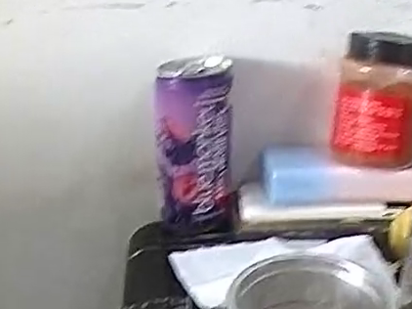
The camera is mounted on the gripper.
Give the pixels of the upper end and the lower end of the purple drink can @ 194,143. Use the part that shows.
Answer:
195,56 and 195,231
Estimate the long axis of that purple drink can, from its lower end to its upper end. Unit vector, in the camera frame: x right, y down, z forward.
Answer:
x=-0.02, y=-0.92, z=-0.39
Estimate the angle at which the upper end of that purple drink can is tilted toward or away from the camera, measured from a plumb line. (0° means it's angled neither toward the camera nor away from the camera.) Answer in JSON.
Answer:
{"direction": "away", "degrees": 1}
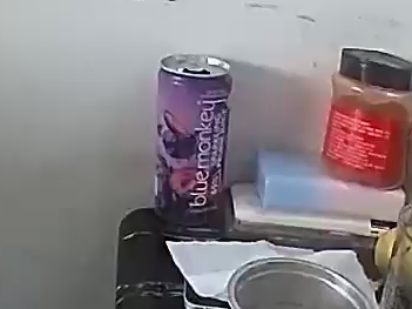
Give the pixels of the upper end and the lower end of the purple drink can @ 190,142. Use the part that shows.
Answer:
190,55 and 189,230
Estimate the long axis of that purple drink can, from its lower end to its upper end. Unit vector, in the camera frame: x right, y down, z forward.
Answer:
x=0.04, y=-0.91, z=-0.42
